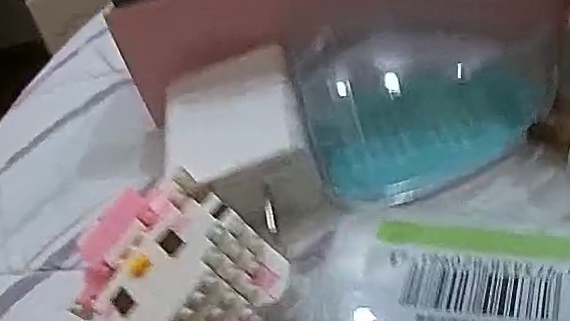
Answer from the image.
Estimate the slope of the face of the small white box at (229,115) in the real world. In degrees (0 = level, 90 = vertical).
5 deg
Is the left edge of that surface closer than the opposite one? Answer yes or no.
no
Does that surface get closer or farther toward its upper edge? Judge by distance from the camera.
farther
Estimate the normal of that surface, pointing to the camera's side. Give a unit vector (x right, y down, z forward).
[-0.35, -0.68, -0.64]
